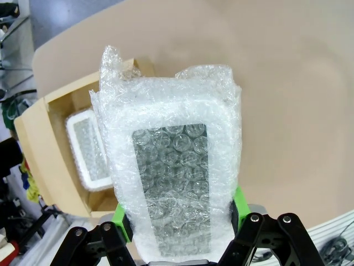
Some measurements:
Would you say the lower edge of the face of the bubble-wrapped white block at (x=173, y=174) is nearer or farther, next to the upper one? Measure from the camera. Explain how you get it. Normal (right, down, forward): (0.04, 0.33, -0.94)
Result: farther
